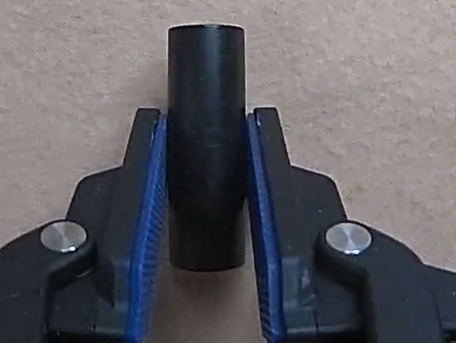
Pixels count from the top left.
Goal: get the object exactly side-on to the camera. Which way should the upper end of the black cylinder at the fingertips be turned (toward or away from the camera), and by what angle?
turn it away from the camera by 9 degrees
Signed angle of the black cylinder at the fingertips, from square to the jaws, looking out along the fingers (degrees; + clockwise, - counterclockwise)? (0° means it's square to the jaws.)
0
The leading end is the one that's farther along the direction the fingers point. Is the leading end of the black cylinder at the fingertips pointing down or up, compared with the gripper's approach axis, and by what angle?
up by 67 degrees
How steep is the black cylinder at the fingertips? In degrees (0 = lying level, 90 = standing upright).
7 degrees
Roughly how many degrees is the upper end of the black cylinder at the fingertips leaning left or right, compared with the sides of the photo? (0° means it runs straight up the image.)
0 degrees
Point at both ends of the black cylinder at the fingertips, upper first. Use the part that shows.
(207,24) and (206,271)
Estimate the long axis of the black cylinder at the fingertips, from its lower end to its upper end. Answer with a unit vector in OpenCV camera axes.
x=0.01, y=-0.98, z=-0.19
